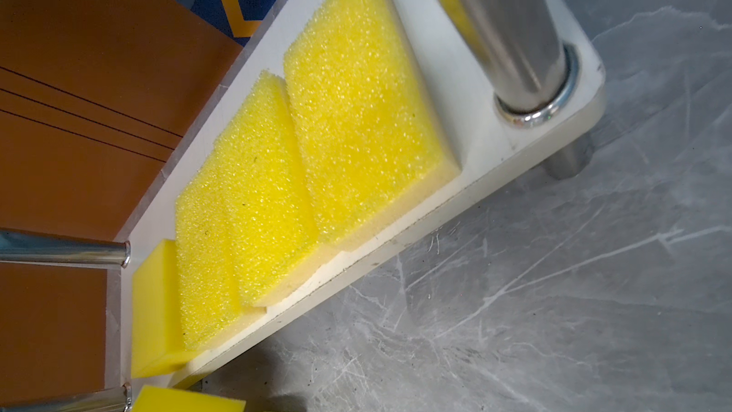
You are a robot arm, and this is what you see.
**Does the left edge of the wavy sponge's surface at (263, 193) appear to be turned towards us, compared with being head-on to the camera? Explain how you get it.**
Normal (right, down, forward): x=-0.69, y=-0.22, z=-0.69
Result: No.

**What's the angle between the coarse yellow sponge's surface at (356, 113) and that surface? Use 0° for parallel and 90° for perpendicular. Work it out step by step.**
Normal (right, down, forward): x=-0.69, y=-0.24, z=-0.69
Other normal: x=-0.69, y=-0.22, z=-0.69
Result: 1°.

